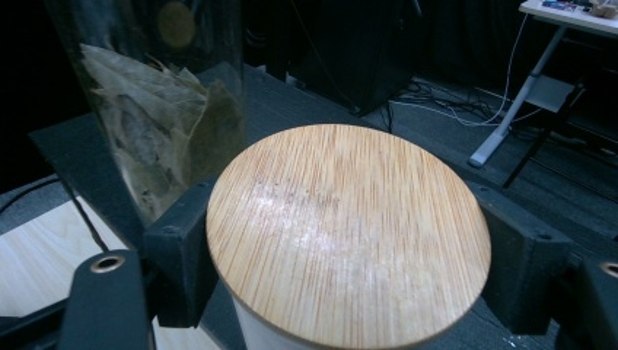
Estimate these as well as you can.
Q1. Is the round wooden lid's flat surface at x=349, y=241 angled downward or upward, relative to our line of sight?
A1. Up

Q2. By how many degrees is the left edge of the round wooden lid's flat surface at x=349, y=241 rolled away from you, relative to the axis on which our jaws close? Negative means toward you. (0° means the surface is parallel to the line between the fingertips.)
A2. -2

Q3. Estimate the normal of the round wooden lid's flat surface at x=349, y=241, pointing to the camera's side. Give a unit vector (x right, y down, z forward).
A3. (0.05, -0.72, -0.70)

